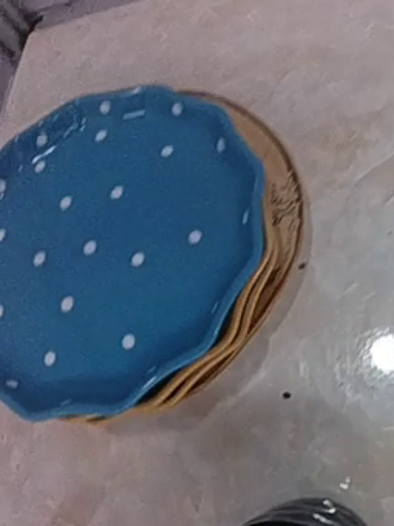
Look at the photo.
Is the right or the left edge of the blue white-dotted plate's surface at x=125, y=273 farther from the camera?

the left edge

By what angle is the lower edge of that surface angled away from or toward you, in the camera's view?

25 degrees toward me

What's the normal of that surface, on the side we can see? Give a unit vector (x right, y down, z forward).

[-0.25, -0.41, -0.88]

